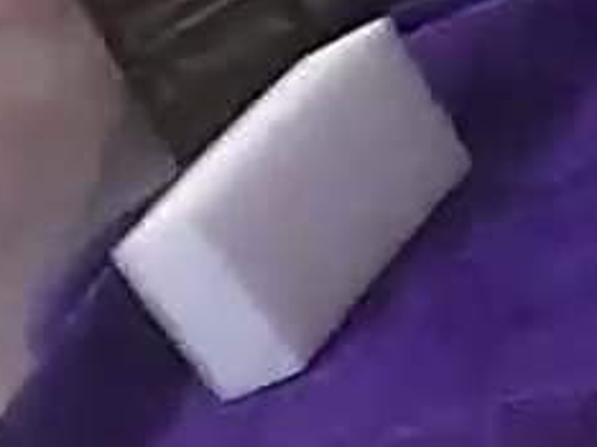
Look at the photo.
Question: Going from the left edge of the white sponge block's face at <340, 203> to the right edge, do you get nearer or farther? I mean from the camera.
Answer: farther

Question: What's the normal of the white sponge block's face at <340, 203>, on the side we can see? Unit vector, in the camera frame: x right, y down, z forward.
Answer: (0.60, -0.26, -0.76)

